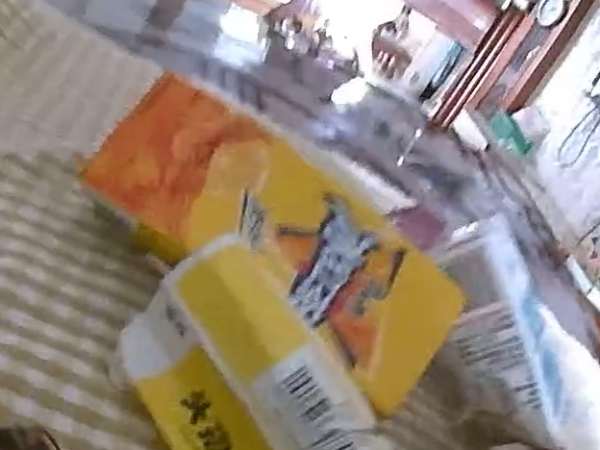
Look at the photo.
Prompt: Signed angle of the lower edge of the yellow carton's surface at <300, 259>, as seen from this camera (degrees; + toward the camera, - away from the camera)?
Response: 7

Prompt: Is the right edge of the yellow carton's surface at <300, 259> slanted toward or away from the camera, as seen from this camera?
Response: away from the camera

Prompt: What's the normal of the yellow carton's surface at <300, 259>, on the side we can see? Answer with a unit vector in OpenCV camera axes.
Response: [0.24, -0.18, -0.95]

